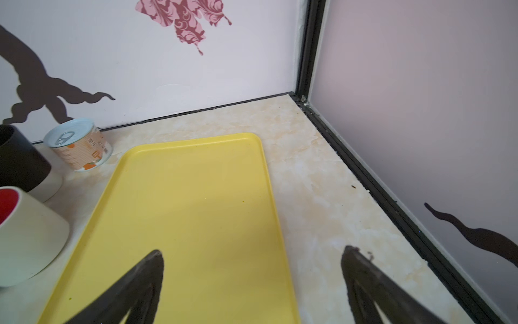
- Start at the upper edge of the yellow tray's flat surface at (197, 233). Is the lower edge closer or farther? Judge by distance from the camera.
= Closer
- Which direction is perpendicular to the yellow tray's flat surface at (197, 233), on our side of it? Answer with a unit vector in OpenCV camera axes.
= x=-0.03, y=-0.67, z=-0.74
